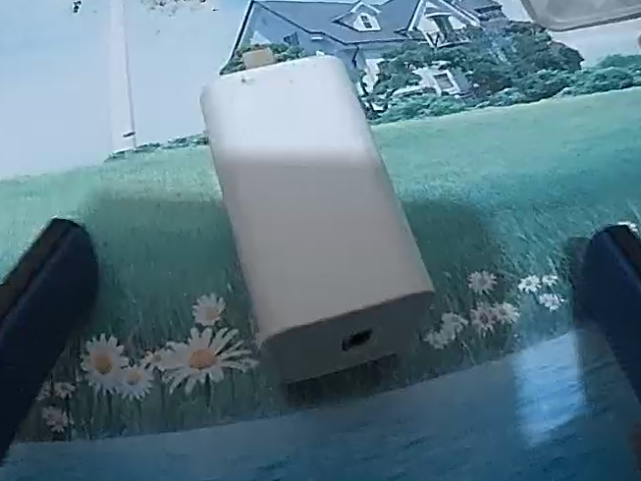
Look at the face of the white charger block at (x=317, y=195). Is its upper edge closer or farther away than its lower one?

Farther away.

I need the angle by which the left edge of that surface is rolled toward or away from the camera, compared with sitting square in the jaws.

Toward by 1°.

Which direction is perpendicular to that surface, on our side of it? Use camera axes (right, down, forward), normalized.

[0.01, -0.31, -0.95]

